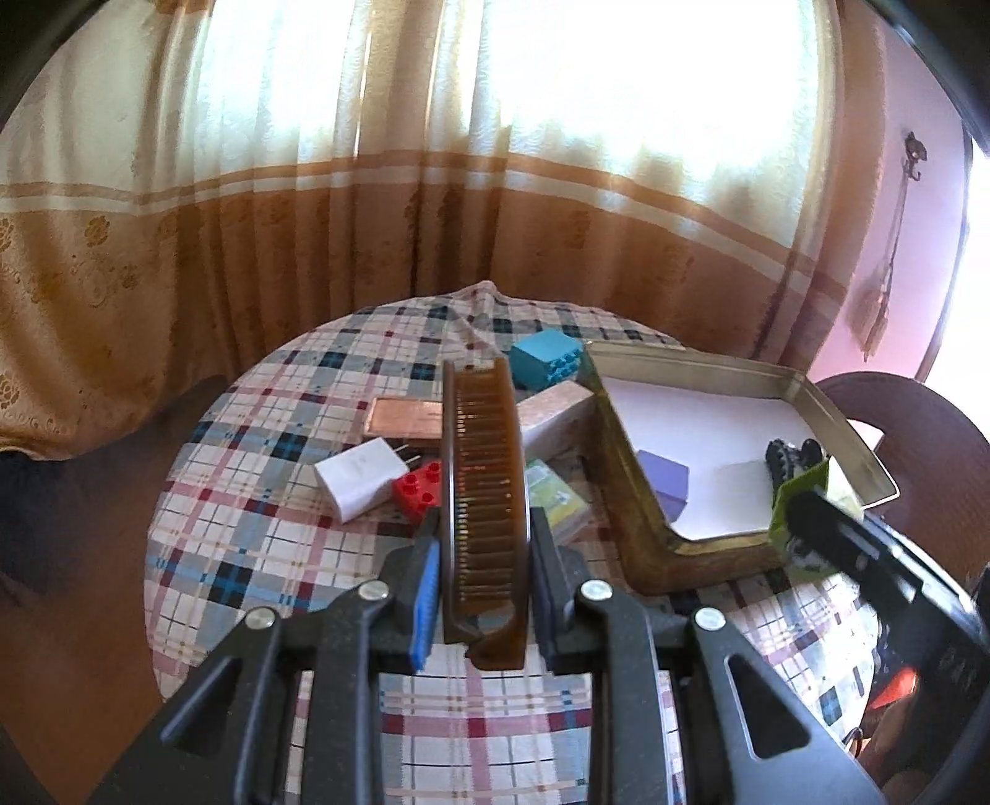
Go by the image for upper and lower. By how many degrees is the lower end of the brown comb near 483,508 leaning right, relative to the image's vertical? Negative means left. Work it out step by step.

Ends: lower 487,671; upper 479,343
Result: 1

